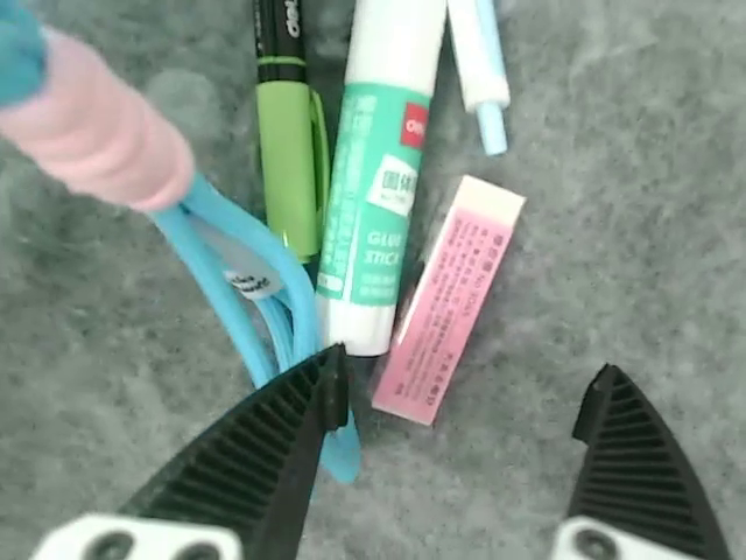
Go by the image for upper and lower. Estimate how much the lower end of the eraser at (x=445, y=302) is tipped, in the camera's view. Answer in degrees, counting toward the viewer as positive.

-10

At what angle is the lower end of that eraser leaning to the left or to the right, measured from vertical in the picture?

Left by 23°.

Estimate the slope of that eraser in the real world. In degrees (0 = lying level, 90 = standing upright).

2°.

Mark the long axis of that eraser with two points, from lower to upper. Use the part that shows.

(x=397, y=418) and (x=494, y=185)

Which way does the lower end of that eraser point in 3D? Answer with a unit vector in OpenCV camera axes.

[-0.36, 0.92, 0.17]

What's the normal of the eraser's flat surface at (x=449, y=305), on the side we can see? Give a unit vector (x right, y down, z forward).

[0.05, 0.20, -0.98]

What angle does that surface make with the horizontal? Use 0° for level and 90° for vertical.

3°.

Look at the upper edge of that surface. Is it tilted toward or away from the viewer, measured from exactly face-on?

Toward.

